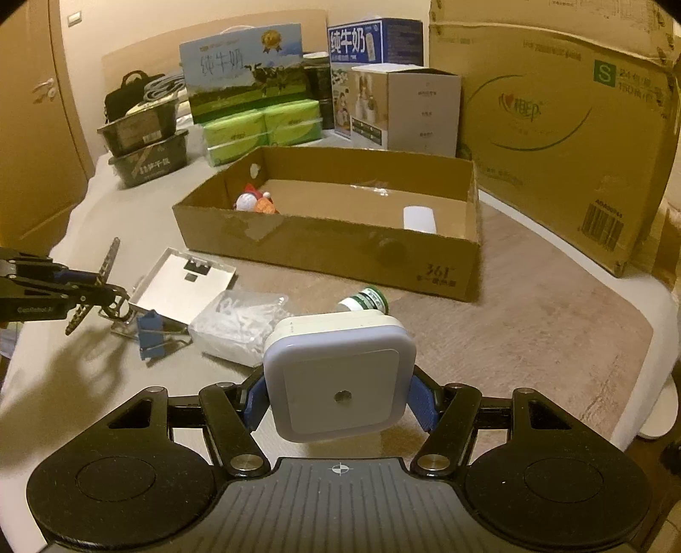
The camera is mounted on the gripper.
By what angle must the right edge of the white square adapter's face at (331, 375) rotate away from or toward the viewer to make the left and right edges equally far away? turn it toward the viewer by 10°
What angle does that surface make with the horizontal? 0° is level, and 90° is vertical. 73°
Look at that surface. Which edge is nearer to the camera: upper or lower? upper
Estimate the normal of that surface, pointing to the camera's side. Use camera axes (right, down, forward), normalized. (0.16, 0.39, -0.91)
